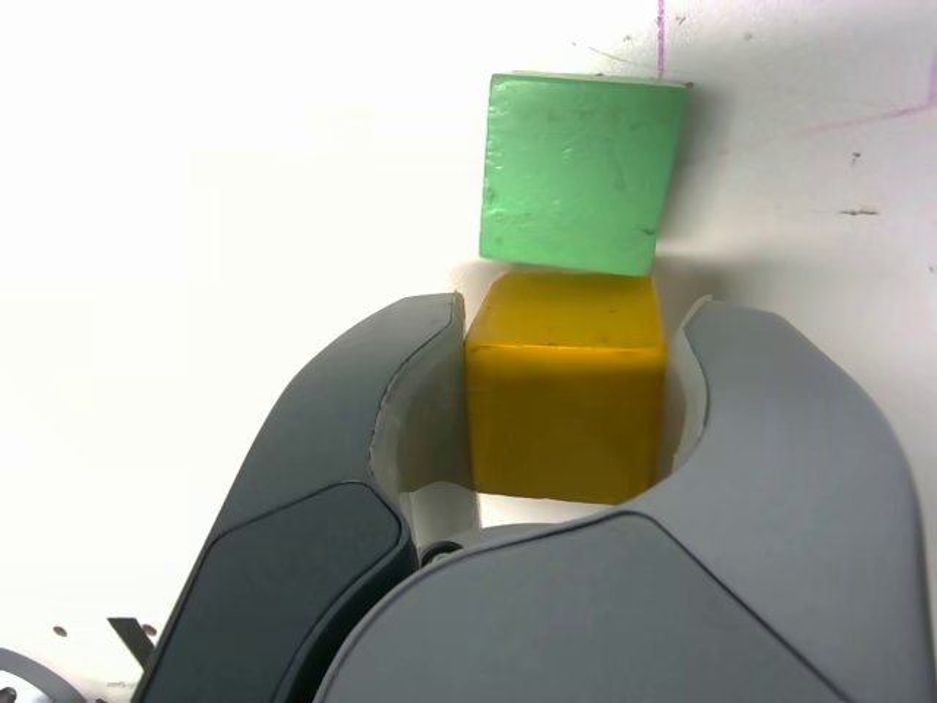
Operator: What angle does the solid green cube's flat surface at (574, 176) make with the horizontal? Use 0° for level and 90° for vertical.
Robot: 4 degrees
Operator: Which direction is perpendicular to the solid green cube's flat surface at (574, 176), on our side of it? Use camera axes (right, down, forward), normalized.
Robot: (-0.22, 0.39, -0.90)
